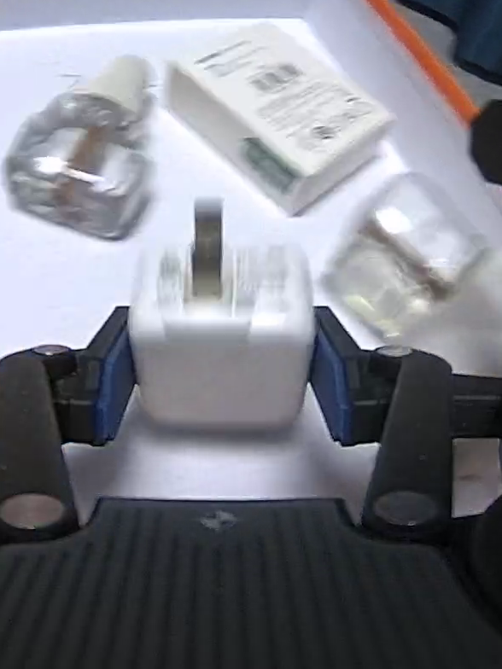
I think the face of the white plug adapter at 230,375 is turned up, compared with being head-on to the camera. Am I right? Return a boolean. False
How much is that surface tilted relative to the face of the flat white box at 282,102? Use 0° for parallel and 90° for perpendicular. 79°.
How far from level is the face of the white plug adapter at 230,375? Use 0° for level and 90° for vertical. 78°.
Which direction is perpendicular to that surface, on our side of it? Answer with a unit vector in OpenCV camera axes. x=0.01, y=0.77, z=-0.64
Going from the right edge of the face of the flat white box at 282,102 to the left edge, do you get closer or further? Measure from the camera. Closer.
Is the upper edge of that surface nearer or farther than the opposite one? Farther.
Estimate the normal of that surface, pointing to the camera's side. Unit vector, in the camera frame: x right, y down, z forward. x=0.22, y=-0.46, z=-0.86
